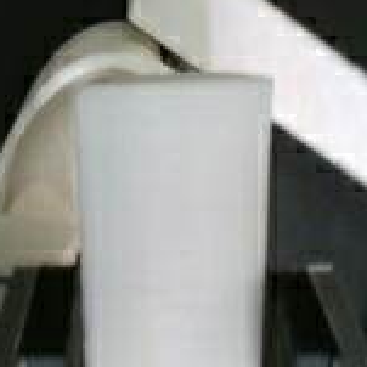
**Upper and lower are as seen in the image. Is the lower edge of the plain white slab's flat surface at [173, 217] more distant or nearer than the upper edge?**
more distant

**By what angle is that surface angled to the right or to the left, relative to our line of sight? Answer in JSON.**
{"direction": "right", "degrees": 4}

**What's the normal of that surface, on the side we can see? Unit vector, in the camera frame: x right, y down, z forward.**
[0.09, 0.26, -0.96]

